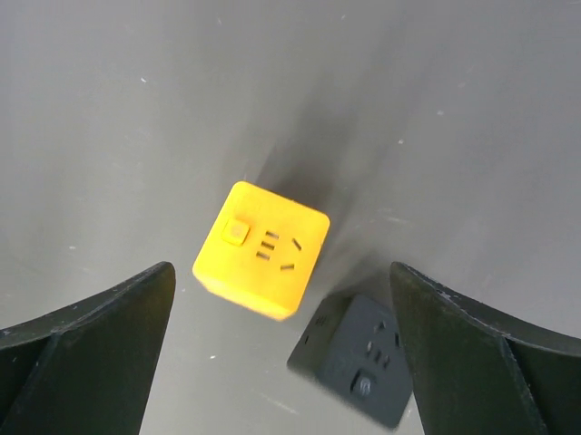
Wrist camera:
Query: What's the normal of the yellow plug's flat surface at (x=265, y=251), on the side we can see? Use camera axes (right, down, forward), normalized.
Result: [0.10, -0.32, -0.94]
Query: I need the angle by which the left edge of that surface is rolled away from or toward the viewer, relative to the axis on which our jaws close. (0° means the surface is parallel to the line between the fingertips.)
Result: toward the viewer by 5°
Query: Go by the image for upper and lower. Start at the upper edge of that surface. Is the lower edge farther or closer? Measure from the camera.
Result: closer
